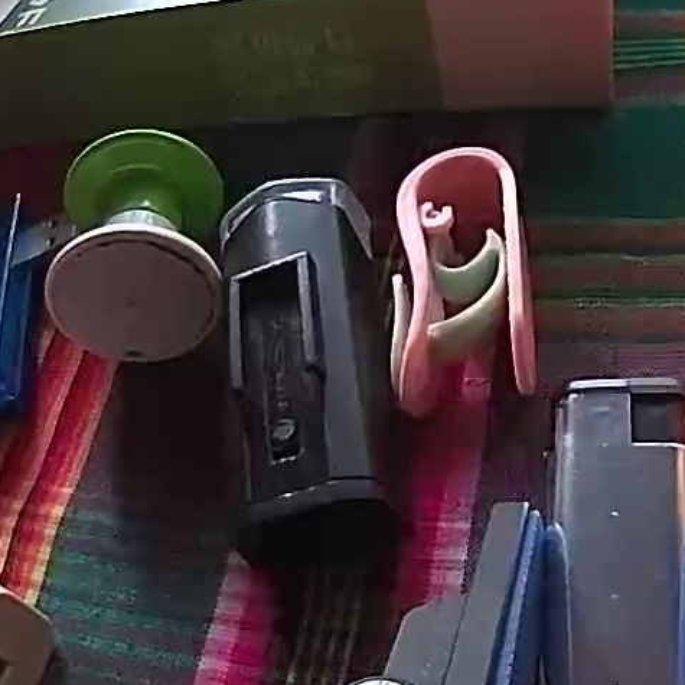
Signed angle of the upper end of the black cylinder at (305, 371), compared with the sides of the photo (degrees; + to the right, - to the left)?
-4
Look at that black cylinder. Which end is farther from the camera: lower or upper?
upper
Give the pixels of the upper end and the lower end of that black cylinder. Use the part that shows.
(298, 178) and (323, 564)
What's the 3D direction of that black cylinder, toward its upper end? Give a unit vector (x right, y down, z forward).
x=-0.07, y=-0.81, z=0.58
